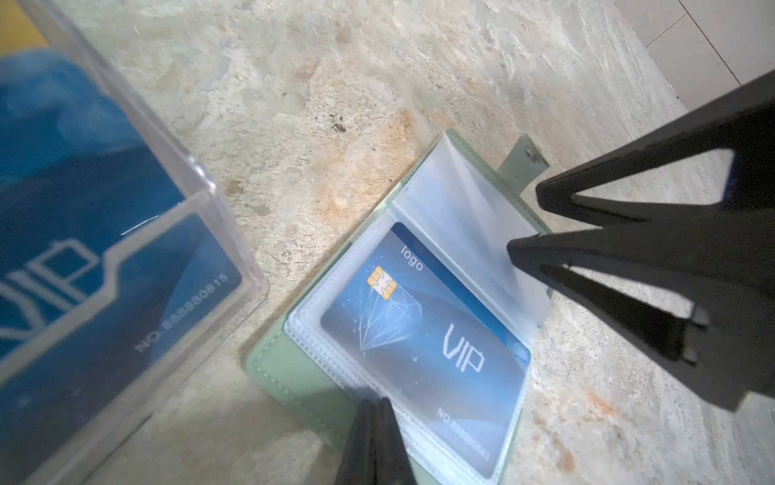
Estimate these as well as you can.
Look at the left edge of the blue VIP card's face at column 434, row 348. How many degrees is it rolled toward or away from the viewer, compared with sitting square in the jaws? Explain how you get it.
Normal (right, down, forward): (0.43, -0.35, -0.83)
Line between the fingertips: (1.00, 0.00, 0.06)
Result: 22° toward.
